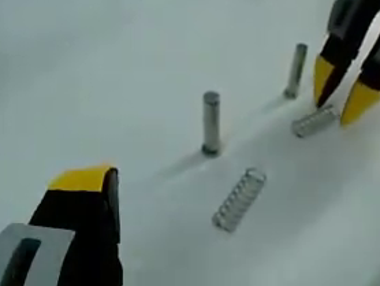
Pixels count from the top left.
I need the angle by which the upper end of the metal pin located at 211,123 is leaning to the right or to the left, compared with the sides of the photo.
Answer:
1° left
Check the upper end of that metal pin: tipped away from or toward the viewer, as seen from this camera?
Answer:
toward
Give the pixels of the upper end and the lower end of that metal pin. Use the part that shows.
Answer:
211,92 and 212,155
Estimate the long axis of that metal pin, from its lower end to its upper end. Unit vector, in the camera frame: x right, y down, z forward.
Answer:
x=-0.05, y=-0.63, z=-0.78
